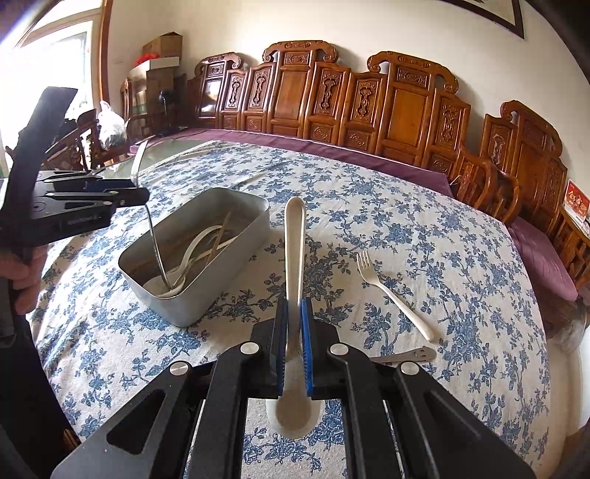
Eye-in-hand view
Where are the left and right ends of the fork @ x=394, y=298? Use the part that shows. x=352, y=258 and x=433, y=339
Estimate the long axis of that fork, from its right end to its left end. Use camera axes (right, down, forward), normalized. [-0.47, -0.53, 0.71]
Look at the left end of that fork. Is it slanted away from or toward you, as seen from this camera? Away
